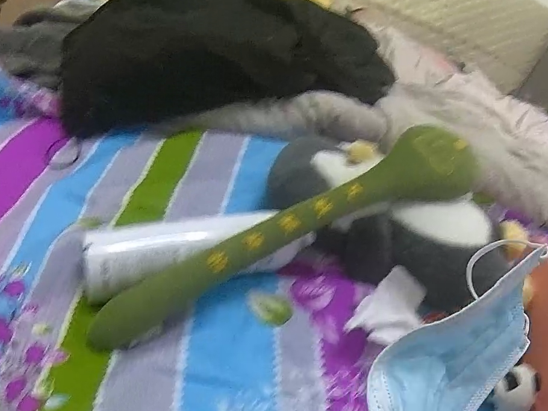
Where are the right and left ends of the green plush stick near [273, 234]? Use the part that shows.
[470, 148] and [87, 342]
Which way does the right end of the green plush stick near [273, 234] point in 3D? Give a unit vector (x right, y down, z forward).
(0.84, -0.38, 0.40)
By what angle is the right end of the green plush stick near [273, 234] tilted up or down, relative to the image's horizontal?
Up by 27°.
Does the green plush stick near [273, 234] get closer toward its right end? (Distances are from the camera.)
No.
